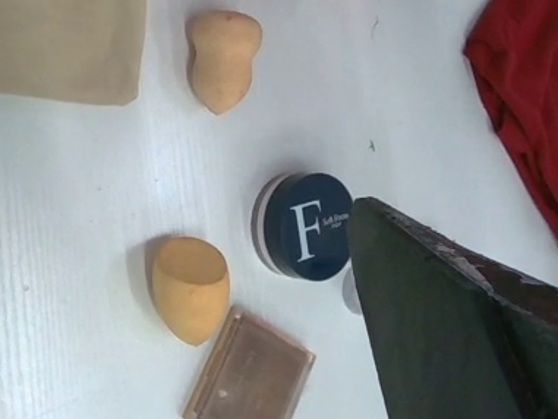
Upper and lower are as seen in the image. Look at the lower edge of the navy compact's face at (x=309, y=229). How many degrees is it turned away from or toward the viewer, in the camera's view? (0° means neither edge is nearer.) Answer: Away by 4°
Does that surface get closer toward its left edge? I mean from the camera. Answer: Yes
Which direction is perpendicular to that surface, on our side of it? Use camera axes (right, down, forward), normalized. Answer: [0.65, 0.02, -0.76]
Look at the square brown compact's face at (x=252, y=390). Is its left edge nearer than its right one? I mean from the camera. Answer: Yes
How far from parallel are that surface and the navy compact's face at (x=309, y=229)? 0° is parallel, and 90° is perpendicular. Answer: 2°
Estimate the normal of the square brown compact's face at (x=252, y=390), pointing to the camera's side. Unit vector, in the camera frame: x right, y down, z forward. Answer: [0.64, 0.05, -0.77]
